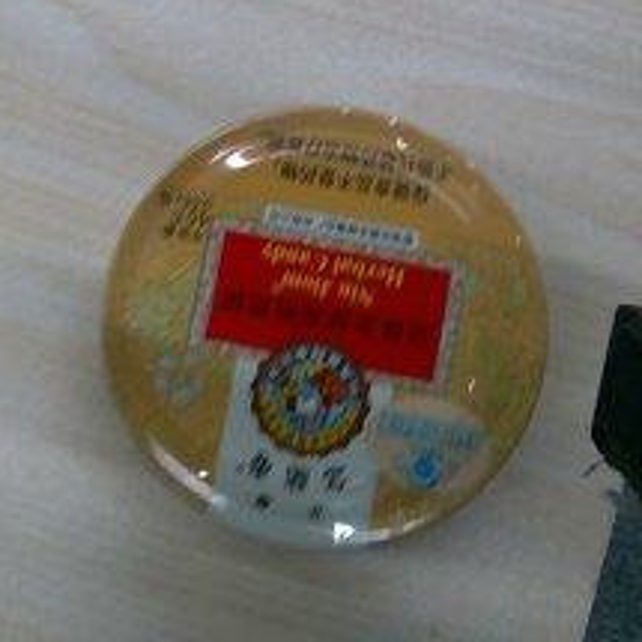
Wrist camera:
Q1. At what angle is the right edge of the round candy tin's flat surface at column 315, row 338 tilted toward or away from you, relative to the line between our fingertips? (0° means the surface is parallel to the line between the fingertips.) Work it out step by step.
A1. Normal (right, down, forward): x=0.05, y=0.00, z=-1.00
Line between the fingertips: x=0.99, y=0.00, z=0.16
Result: 6 degrees toward

